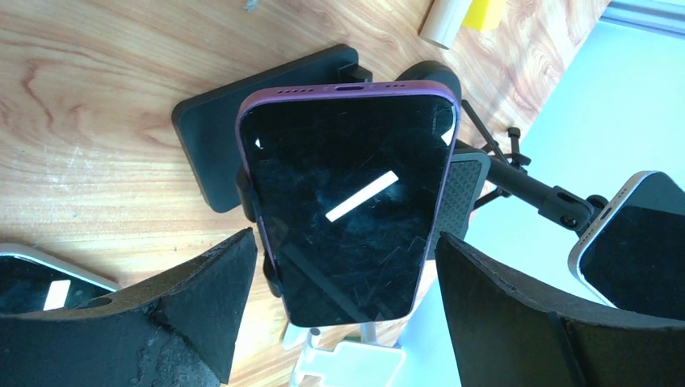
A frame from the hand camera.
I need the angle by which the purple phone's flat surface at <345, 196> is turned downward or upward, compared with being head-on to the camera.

down by 40°

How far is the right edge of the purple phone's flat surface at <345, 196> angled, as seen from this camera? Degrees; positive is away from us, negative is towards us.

4

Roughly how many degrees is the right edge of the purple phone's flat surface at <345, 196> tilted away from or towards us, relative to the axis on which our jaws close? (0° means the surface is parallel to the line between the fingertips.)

away by 4°

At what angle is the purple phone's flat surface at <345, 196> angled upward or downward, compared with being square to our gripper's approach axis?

up by 11°

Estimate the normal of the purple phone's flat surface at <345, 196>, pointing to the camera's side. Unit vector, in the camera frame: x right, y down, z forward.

x=0.05, y=0.63, z=-0.77

